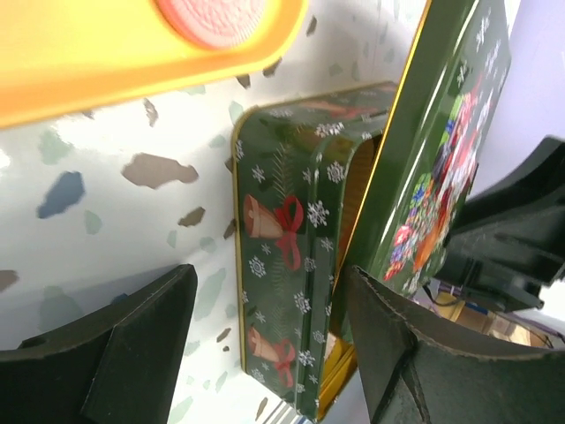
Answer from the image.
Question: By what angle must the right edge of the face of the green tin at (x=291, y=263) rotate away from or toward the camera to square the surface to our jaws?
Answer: turn it away from the camera by 41 degrees

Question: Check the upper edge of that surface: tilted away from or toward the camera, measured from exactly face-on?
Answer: toward

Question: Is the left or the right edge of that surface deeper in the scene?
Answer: left

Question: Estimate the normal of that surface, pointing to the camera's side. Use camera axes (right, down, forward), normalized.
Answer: [-0.66, 0.35, -0.67]

